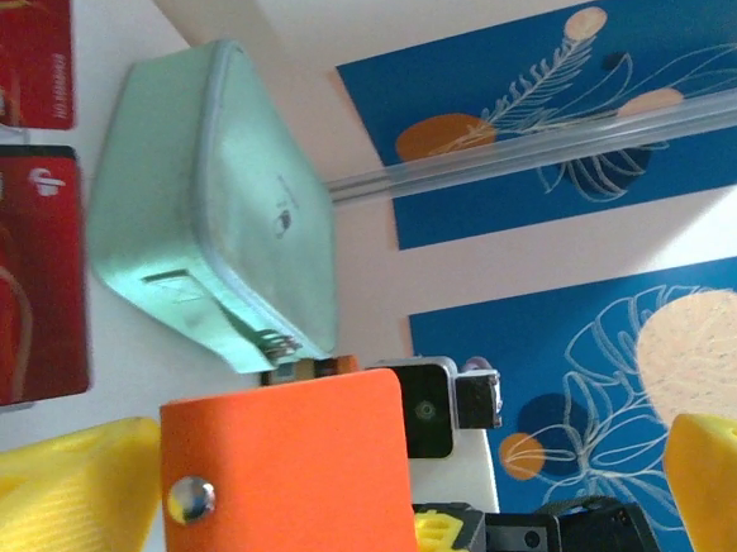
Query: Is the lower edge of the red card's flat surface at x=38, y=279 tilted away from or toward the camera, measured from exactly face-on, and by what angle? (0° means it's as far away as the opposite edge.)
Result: toward the camera by 12°
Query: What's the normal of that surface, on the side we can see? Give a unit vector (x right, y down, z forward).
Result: [0.34, -0.20, -0.92]
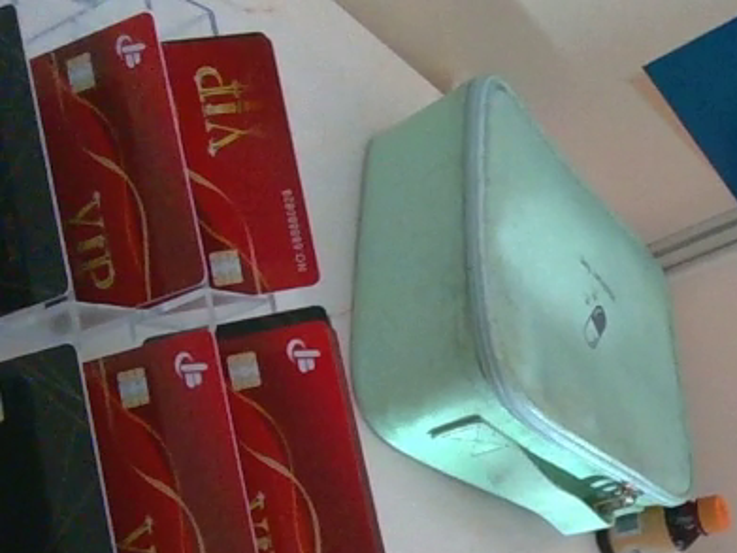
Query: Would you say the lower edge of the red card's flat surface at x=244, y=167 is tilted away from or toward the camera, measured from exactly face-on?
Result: toward the camera
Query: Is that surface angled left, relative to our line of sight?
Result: yes
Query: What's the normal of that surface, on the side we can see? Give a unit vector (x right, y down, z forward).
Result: [-0.07, -0.36, -0.93]
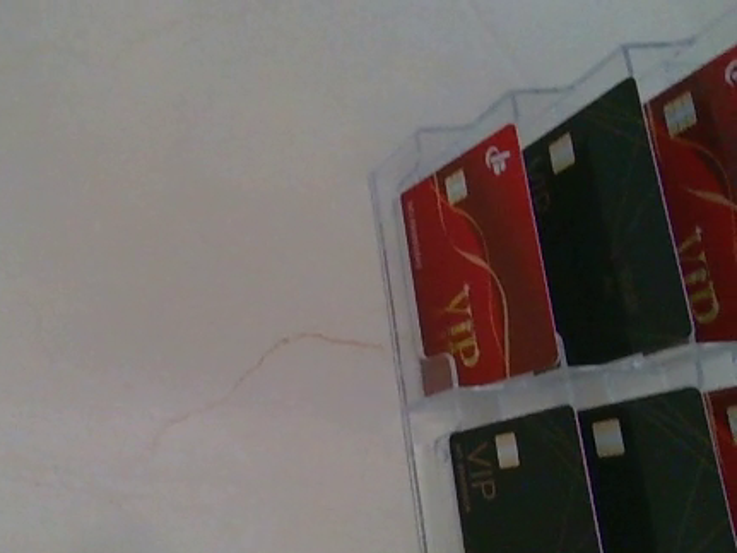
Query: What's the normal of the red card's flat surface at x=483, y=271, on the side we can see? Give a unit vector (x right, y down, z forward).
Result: [-0.73, -0.17, -0.66]
